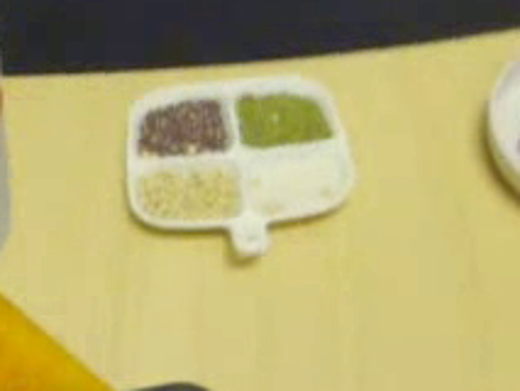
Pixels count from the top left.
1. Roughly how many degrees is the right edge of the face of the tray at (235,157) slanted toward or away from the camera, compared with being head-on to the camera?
3 deg away from the camera.
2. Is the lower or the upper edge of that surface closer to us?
The lower edge.
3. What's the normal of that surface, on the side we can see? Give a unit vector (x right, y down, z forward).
x=0.07, y=-0.67, z=-0.74
